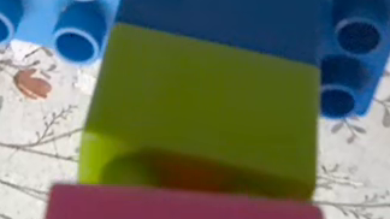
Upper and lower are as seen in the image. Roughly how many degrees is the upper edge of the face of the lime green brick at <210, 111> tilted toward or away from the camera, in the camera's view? 36° away
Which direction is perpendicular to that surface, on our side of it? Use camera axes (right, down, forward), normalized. x=0.16, y=-0.58, z=-0.80
